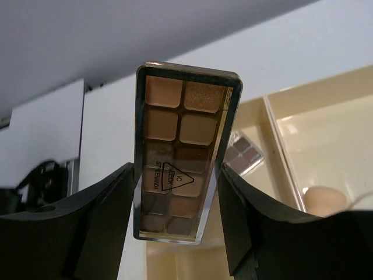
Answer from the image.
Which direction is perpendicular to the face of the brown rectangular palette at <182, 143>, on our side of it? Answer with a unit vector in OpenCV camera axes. x=-0.05, y=0.50, z=-0.87
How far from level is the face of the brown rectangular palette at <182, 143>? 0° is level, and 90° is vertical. 56°
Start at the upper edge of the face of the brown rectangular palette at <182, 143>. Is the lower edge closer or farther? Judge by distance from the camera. farther
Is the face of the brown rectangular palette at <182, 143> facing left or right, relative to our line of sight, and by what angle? 4° left
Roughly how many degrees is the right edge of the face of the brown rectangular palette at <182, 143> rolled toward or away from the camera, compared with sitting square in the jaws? 2° toward
